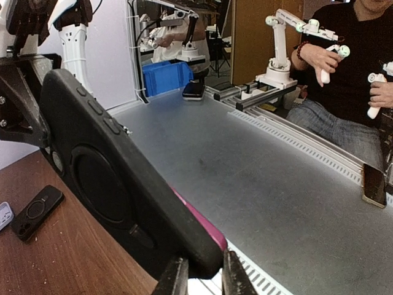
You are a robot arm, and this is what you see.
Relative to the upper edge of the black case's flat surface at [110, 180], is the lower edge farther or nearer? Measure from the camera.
Farther.
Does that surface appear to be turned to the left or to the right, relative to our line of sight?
To the left.
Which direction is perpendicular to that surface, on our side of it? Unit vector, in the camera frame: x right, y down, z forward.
(-0.44, 0.31, -0.84)
